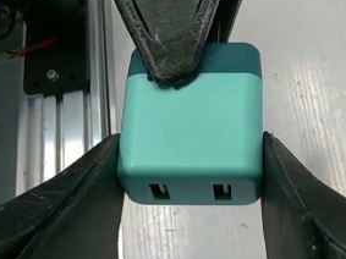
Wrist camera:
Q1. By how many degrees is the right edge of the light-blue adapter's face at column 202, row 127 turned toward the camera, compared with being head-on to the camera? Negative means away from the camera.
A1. 6

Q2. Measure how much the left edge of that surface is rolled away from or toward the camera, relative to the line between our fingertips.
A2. 4 deg away from the camera

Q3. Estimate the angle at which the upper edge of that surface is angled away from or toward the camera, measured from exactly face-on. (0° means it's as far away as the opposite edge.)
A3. 25 deg away from the camera

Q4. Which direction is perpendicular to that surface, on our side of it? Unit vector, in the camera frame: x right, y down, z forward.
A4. (-0.14, -0.43, -0.89)

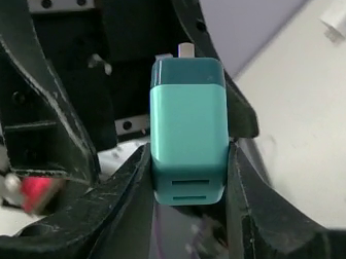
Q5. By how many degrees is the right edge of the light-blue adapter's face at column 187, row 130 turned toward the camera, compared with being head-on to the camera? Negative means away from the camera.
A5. -3

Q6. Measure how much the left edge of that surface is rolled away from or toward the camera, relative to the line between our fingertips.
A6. 6 deg toward the camera

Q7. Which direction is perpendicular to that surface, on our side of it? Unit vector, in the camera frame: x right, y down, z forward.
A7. (0.02, -0.32, -0.95)

